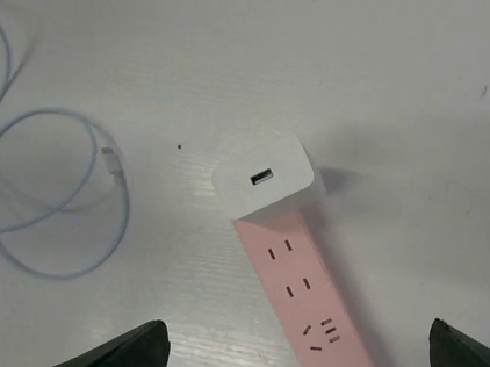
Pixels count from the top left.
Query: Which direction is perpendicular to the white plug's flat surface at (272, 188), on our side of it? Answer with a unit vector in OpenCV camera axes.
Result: [-0.29, -0.16, -0.95]
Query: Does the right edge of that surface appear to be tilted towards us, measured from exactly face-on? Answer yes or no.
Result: Yes.
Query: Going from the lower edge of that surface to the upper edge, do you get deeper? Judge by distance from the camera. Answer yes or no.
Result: Yes.
